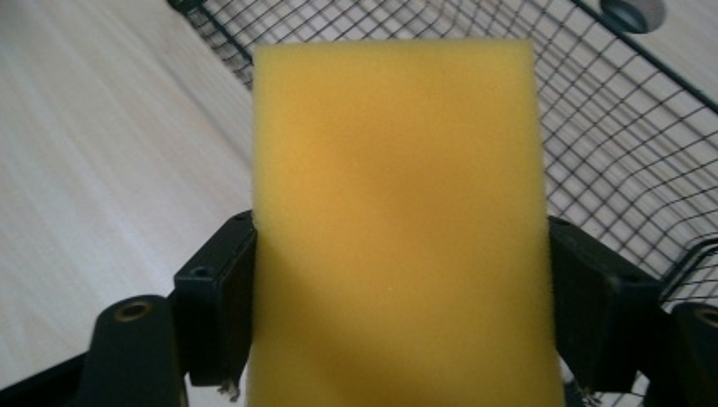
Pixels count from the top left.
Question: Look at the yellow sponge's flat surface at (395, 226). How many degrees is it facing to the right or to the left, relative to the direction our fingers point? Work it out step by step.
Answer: Normal (right, down, forward): x=0.00, y=-0.08, z=-1.00
Fingers: x=-0.01, y=-0.31, z=0.95
Result: 0 degrees

